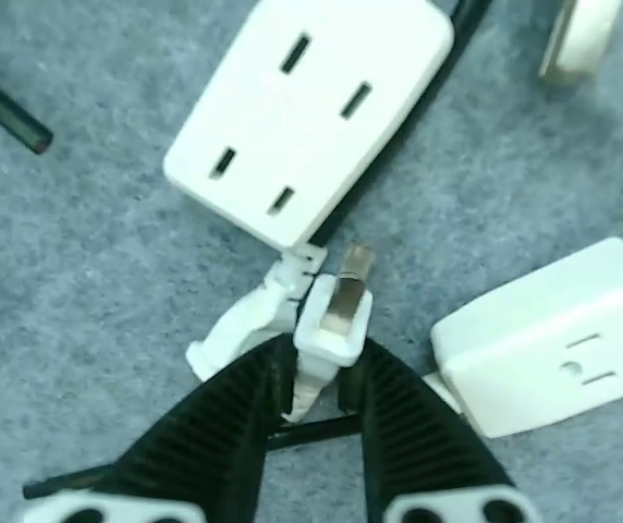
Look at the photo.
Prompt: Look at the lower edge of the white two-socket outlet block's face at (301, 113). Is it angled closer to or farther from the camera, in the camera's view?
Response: Farther.

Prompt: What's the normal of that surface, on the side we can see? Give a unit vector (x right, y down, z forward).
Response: (-0.09, 0.43, -0.90)

